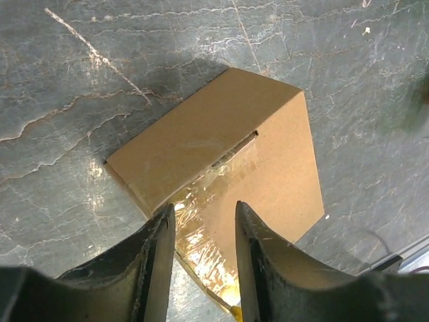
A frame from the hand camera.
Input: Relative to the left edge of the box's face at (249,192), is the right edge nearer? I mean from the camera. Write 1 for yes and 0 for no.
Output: 0
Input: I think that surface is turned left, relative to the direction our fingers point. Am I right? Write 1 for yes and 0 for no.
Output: 0
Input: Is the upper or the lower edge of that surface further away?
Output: the lower edge
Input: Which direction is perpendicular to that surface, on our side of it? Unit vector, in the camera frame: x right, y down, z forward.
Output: (0.58, 0.33, -0.74)
